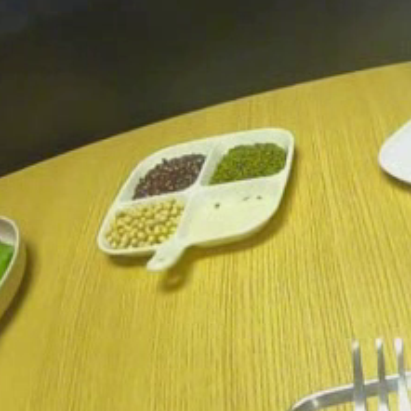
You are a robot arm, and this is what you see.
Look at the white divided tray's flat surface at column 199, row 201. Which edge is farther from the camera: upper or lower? Upper.
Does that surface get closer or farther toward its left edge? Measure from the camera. Farther.
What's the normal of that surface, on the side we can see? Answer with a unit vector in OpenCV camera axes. [-0.34, -0.80, -0.50]
